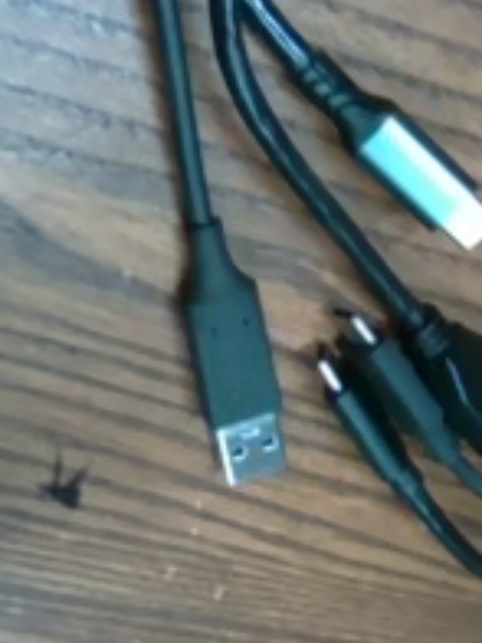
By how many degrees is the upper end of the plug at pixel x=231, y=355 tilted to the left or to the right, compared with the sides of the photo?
left by 12 deg
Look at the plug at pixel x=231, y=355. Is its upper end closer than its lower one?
yes
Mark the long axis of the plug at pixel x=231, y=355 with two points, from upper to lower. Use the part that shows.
x=203, y=225 and x=257, y=481
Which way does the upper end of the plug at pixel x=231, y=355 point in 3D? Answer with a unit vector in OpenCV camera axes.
(-0.19, -0.93, -0.32)
